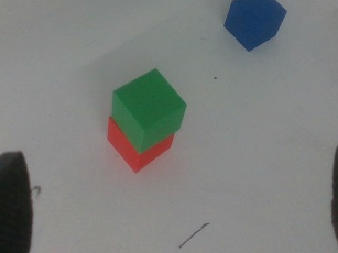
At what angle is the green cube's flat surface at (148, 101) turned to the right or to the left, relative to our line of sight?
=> 7 degrees to the right.
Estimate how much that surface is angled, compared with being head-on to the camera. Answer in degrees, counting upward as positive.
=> 28
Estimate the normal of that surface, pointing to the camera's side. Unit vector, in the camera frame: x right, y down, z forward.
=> x=0.14, y=-0.42, z=-0.90
